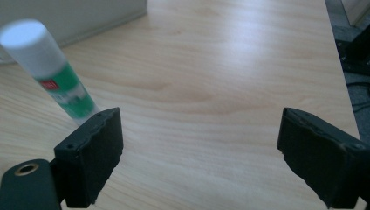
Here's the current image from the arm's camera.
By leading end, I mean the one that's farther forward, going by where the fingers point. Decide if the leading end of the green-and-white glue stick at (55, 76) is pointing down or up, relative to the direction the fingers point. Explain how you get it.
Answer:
Ends: lower (89, 119); upper (12, 22)
Axis, upper to lower (right, down, forward): x=0.02, y=0.60, z=0.80
Fingers: x=-0.01, y=-0.31, z=0.95
Result: down
